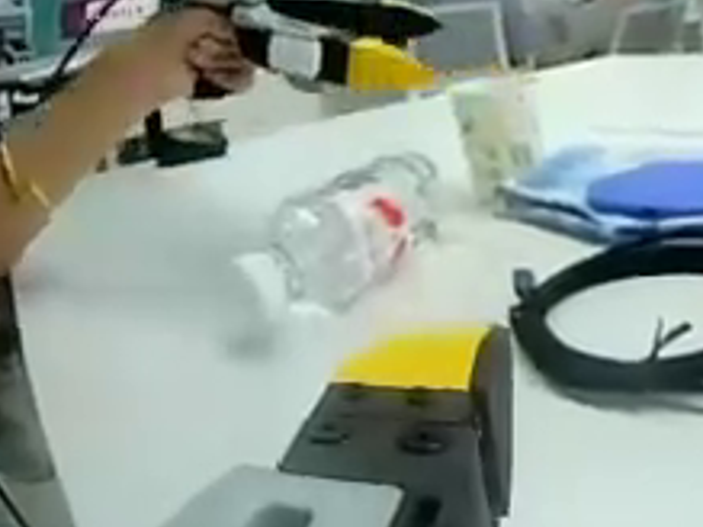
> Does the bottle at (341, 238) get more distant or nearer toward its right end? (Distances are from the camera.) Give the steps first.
Ends: right (434, 168); left (249, 308)
Axis, left to right (right, down, forward): [0.62, -0.50, 0.60]
Result: more distant
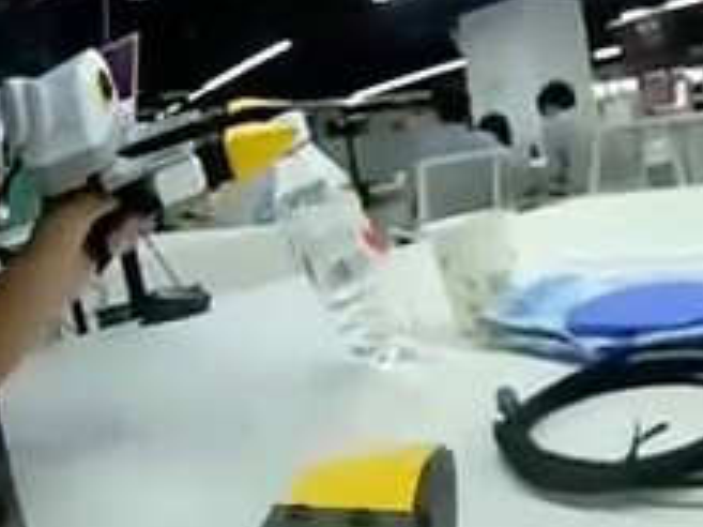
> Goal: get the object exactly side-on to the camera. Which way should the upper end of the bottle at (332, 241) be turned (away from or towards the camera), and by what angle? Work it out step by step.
Ends: upper (275, 119); lower (397, 360)
Axis, lower to upper (right, down, forward): [-0.46, -0.88, -0.13]
Result: turn it away from the camera by 5°
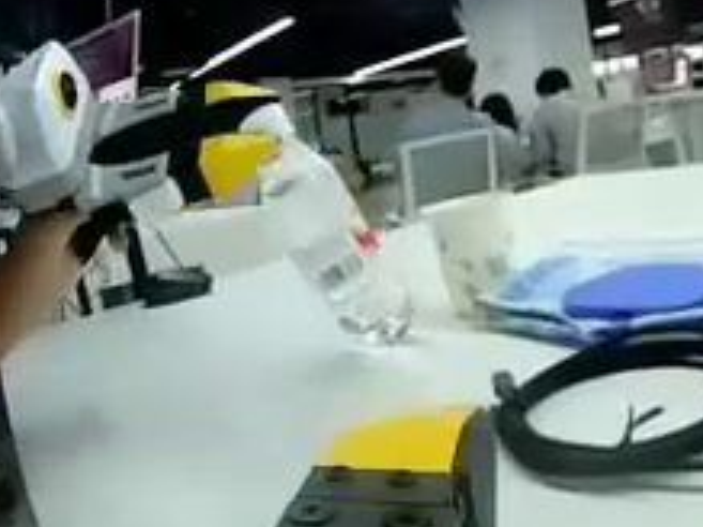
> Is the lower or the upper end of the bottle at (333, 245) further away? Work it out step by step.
Ends: lower (395, 341); upper (278, 146)
Axis, upper to lower (right, down, forward): [0.47, 0.74, 0.48]
Result: the lower end
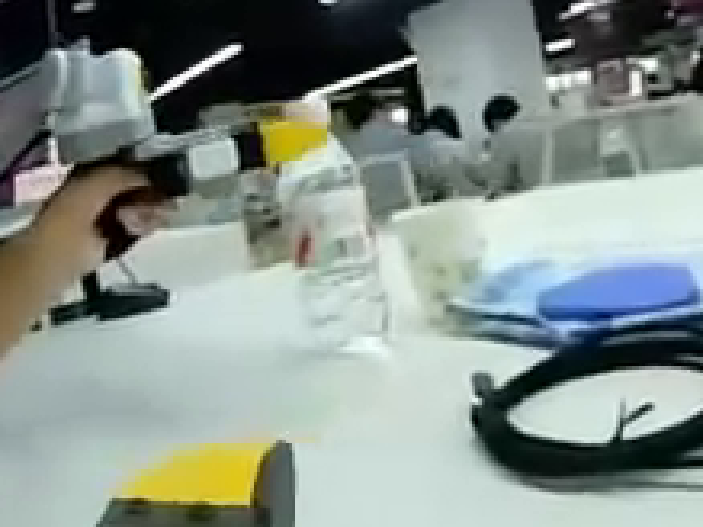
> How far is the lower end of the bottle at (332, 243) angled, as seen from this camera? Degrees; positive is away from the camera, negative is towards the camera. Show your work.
Ends: lower (358, 349); upper (308, 136)
Axis, upper to lower (right, down, forward): [0.23, 0.97, 0.08]
Result: 3
